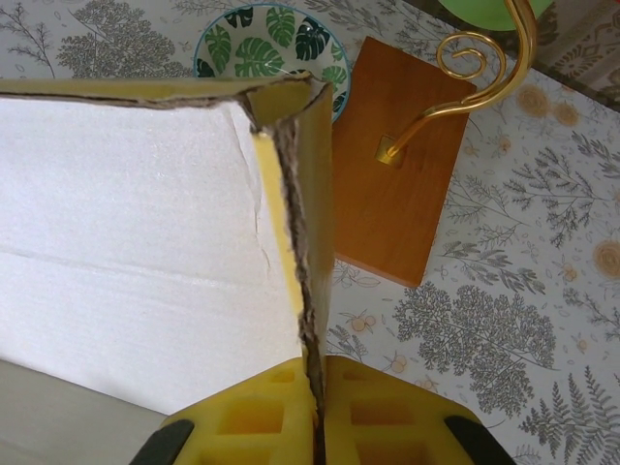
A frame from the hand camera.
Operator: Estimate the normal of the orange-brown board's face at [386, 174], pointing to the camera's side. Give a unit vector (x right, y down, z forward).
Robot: (0.16, -0.21, -0.96)
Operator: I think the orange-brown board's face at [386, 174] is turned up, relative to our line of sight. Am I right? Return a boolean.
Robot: True
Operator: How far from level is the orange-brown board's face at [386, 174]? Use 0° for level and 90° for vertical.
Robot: 0°
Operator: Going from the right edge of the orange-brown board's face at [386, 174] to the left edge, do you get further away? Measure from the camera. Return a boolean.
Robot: False
